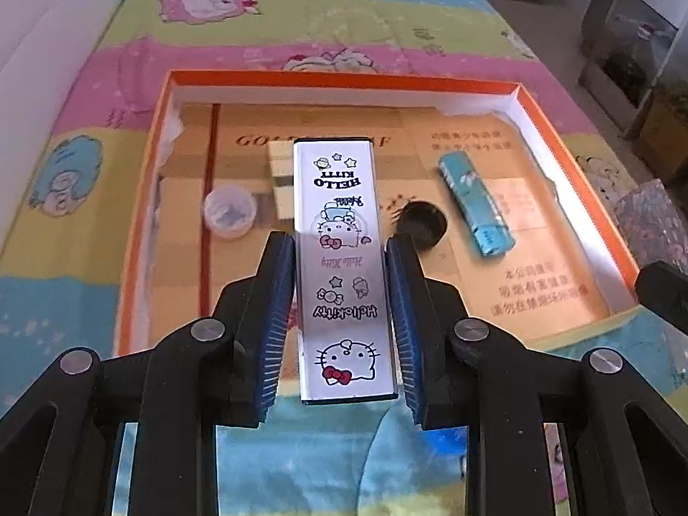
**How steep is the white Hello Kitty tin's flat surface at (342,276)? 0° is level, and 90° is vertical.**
19 deg

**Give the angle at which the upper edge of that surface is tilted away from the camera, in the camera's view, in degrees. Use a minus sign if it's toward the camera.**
12

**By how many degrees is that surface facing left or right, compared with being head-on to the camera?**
right by 3 deg

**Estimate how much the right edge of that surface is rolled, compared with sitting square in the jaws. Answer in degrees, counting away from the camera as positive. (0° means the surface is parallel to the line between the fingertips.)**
2

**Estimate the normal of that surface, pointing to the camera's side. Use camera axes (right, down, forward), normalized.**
(0.05, -0.26, -0.96)

